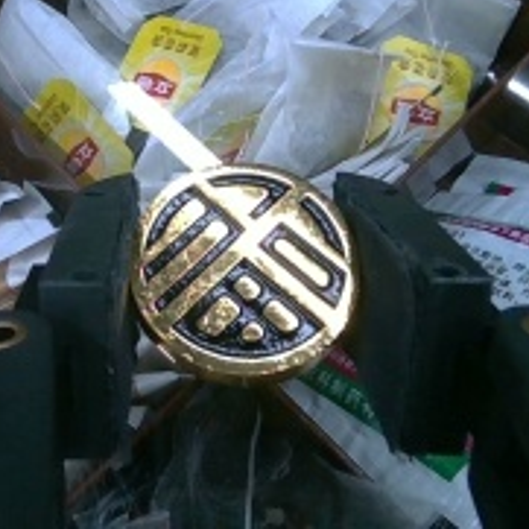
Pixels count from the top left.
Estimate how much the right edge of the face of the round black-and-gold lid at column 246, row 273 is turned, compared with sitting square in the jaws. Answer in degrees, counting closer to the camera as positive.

4

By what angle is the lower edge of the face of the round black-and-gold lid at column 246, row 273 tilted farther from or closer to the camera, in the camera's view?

23 deg closer to the camera

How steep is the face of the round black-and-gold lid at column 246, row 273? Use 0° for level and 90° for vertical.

6 deg

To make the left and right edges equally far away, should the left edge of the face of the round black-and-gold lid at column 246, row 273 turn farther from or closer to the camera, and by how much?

turn it 2 deg farther from the camera

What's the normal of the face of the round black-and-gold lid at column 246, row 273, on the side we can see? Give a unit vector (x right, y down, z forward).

[0.06, -0.40, -0.91]

